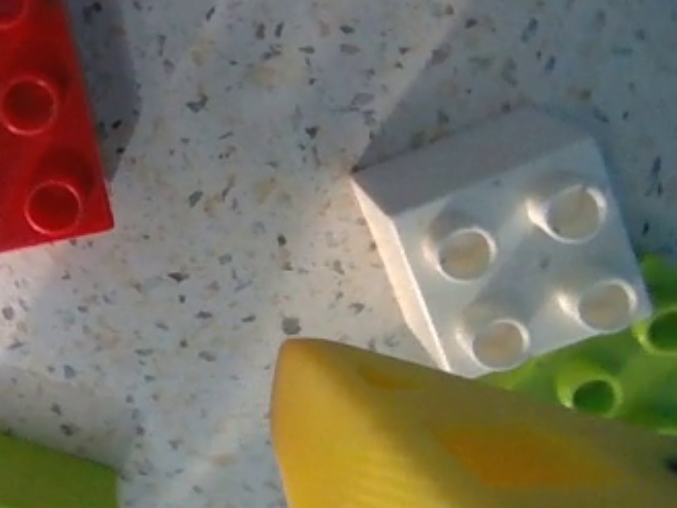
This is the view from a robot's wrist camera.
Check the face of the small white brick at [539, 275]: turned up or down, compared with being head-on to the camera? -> down
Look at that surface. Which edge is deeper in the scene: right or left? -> right
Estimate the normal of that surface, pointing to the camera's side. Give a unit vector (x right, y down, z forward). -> [0.28, 0.37, -0.88]
